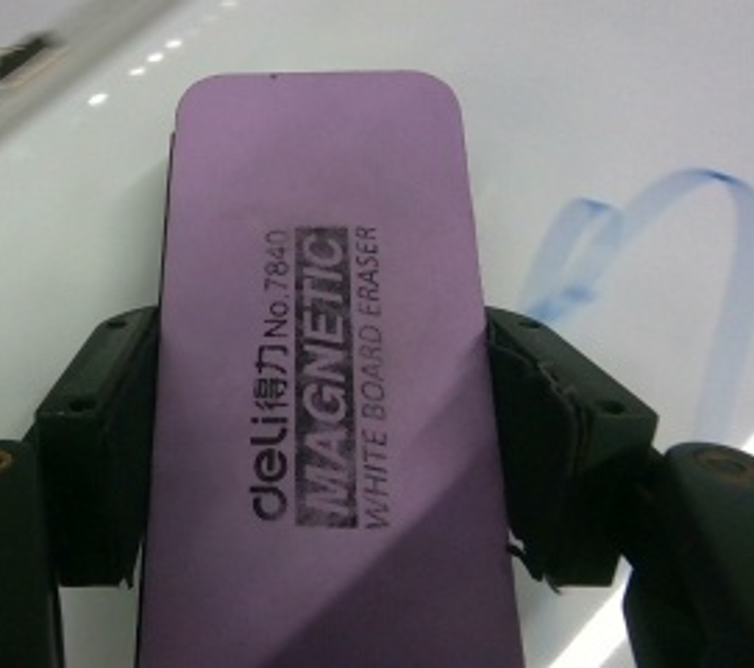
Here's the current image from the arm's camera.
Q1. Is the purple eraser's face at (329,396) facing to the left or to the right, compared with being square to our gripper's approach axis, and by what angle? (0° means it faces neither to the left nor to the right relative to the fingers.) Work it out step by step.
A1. Normal (right, down, forward): x=0.14, y=-0.31, z=-0.94
Fingers: x=-0.18, y=-0.30, z=0.94
Result: 3 degrees left

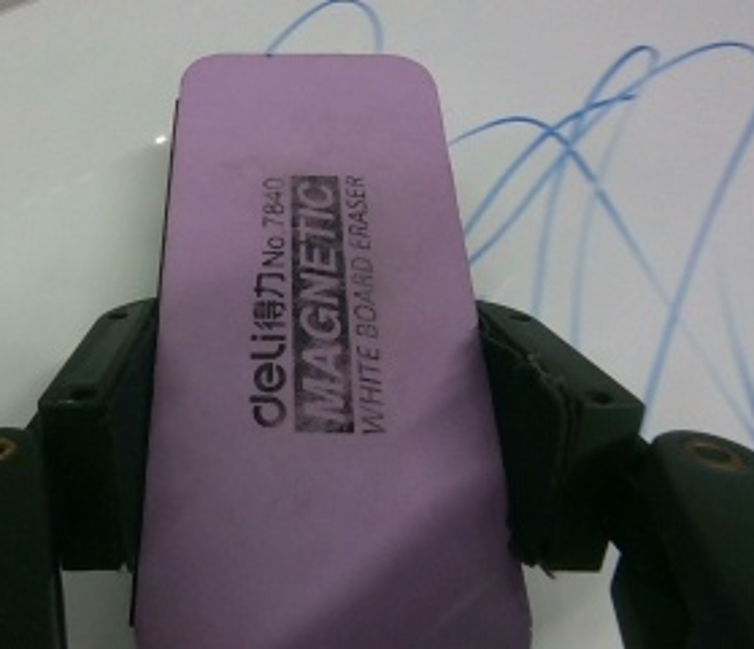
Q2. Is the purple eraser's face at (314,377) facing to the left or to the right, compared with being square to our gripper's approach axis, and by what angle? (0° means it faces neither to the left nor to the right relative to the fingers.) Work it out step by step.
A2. Normal (right, down, forward): x=0.20, y=-0.40, z=-0.89
Fingers: x=-0.19, y=-0.30, z=0.93
Result: 1 degree right

